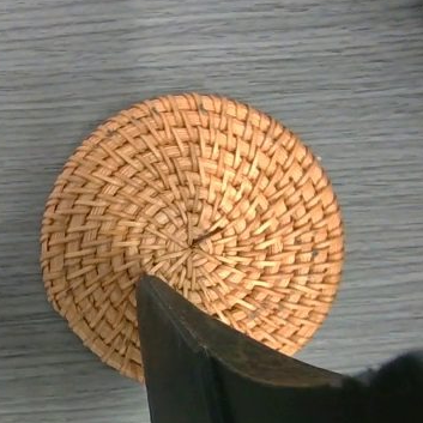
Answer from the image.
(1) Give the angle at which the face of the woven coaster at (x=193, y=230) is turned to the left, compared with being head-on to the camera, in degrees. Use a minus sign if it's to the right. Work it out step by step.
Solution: Normal (right, down, forward): (0.28, -0.01, -0.96)
Result: -14
